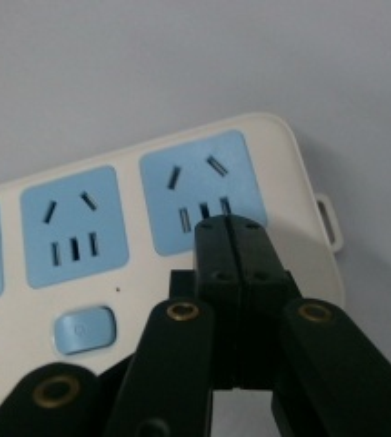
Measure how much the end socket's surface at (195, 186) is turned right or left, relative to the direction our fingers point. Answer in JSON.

{"direction": "left", "degrees": 13}

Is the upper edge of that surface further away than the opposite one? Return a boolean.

true

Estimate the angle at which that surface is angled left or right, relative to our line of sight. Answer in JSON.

{"direction": "left", "degrees": 9}

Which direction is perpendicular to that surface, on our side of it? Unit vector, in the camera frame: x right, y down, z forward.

[-0.15, -0.27, -0.95]

